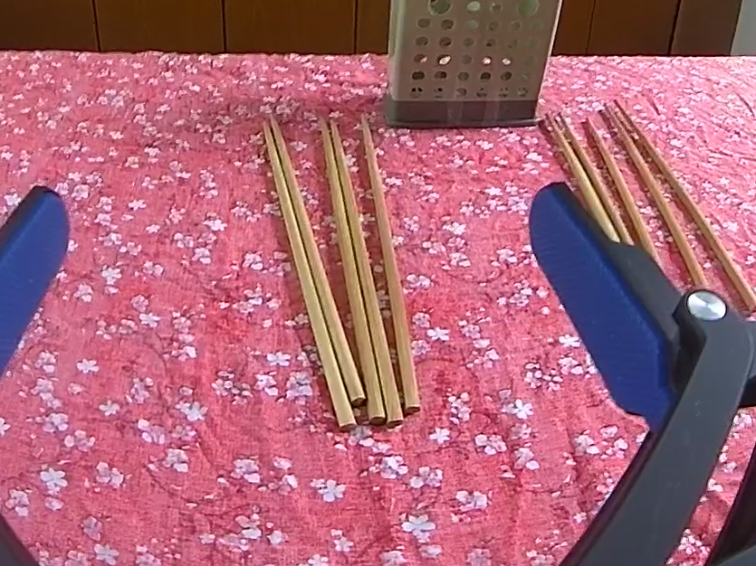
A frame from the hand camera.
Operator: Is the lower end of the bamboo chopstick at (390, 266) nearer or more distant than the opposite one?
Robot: nearer
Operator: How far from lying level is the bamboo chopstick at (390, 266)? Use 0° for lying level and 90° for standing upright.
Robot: 0 deg
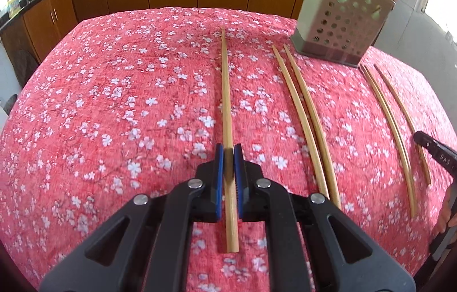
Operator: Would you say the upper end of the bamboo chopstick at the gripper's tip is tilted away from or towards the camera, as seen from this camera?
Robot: away
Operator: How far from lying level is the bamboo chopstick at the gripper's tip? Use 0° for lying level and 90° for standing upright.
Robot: 1 deg
